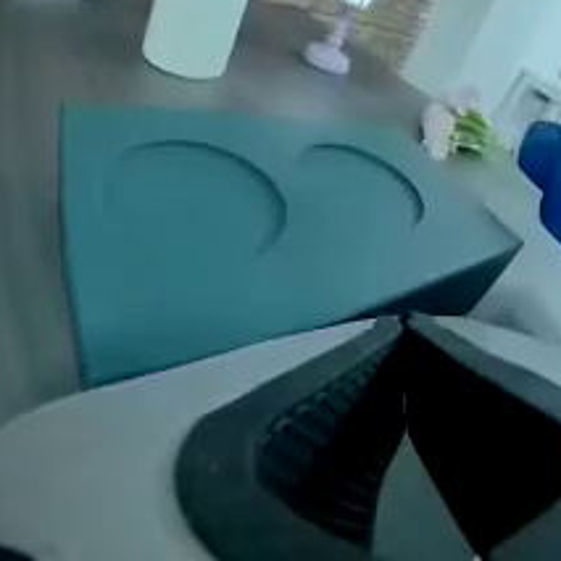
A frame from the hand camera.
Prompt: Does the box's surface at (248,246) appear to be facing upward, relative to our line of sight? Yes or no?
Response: Yes.

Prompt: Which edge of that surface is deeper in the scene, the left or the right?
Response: Right.

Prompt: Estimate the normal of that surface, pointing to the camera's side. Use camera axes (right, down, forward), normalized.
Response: (0.27, -0.62, -0.74)

